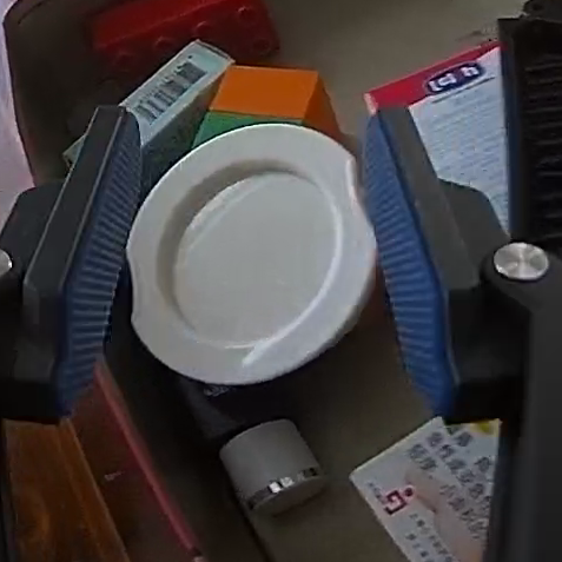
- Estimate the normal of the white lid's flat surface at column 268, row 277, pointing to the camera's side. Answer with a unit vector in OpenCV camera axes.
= (-0.47, -0.39, -0.79)
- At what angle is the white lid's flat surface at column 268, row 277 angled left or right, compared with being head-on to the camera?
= 32 deg left
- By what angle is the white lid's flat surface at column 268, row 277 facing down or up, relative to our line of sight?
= 27 deg up
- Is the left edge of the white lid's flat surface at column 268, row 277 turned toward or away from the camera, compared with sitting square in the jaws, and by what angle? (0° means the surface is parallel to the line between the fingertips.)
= 30 deg away from the camera
